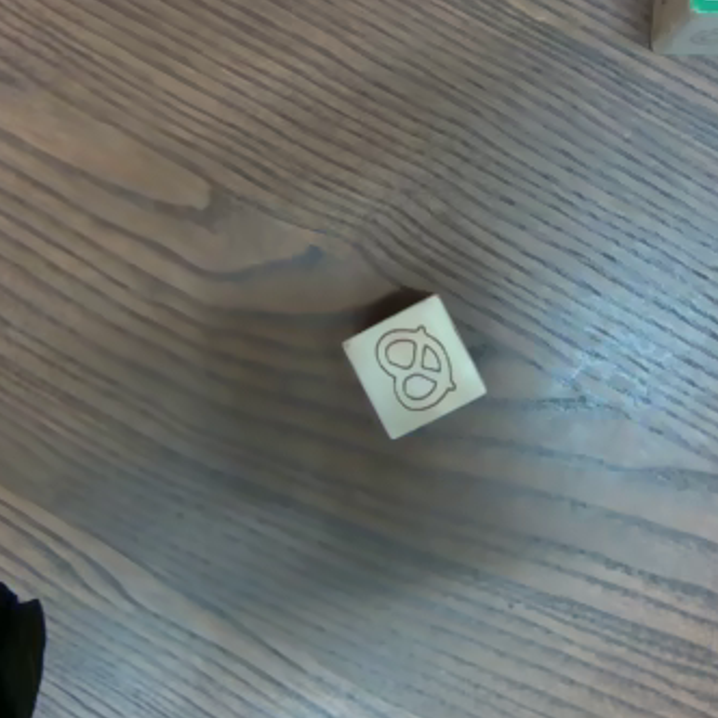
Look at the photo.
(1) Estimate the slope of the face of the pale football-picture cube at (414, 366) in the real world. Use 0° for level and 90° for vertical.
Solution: 1 deg
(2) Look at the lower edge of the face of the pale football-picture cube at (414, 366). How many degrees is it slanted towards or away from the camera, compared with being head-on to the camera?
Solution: away from the camera by 4 deg
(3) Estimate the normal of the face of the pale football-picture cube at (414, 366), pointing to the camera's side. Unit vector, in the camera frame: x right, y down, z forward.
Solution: [-0.09, 0.06, -0.99]
